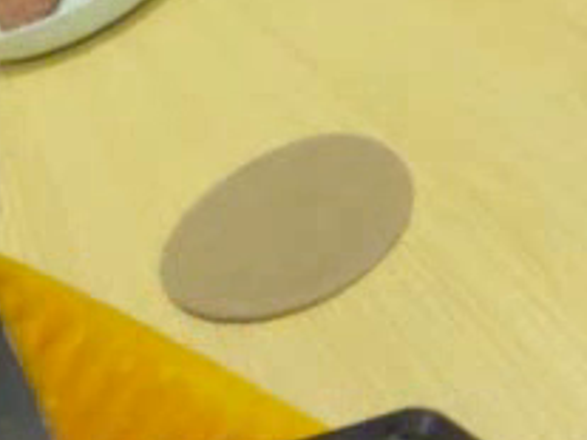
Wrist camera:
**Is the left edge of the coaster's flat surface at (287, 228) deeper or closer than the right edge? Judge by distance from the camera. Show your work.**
Normal (right, down, forward): [-0.33, -0.70, -0.64]
Result: Deeper

